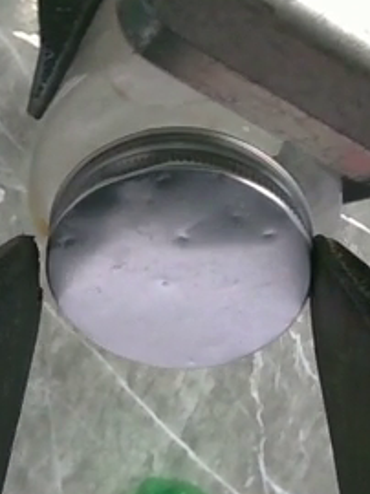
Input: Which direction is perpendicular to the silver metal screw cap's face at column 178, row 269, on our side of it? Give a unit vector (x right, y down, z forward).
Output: [0.00, 0.57, -0.82]
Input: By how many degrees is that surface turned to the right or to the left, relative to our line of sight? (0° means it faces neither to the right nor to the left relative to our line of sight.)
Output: To the left by 1 deg.
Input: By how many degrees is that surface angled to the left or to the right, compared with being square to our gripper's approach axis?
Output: To the right by 1 deg.
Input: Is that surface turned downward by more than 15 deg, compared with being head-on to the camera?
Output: Yes.
